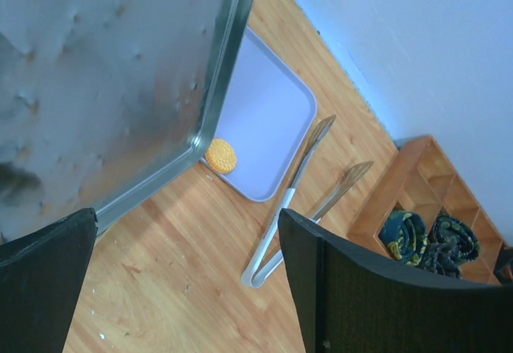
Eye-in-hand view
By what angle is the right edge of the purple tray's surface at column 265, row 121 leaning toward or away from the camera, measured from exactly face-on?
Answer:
Away by 38 degrees
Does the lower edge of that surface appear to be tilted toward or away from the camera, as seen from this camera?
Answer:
Toward
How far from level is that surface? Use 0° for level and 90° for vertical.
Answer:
0 degrees
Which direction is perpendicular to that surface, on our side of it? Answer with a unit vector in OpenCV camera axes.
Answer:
(0.57, -0.18, -0.80)
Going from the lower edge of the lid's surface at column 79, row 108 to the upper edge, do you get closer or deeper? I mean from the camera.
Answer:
Closer
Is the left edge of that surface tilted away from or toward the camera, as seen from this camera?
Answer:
Toward
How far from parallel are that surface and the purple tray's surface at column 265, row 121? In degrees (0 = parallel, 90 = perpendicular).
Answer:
55 degrees
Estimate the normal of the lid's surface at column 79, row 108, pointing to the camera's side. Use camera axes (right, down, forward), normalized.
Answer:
(0.78, 0.56, -0.29)
